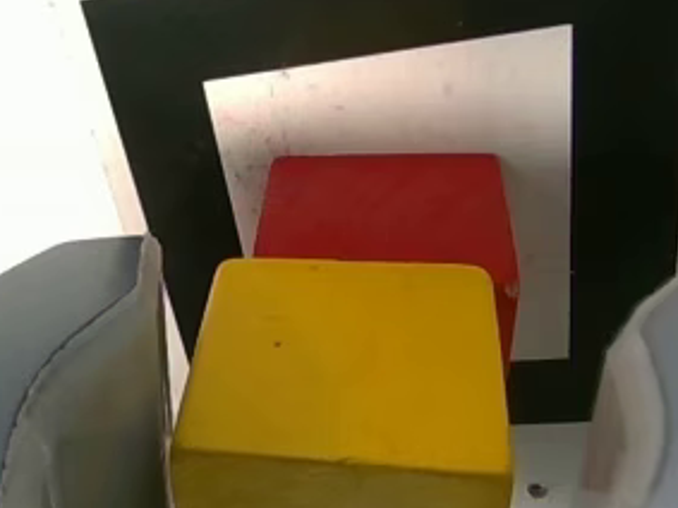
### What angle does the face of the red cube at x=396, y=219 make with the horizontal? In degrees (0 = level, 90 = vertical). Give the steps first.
Normal (right, down, forward): (-0.03, -0.83, -0.56)
Up: (-0.05, 0.56, -0.83)
Result: 90 degrees

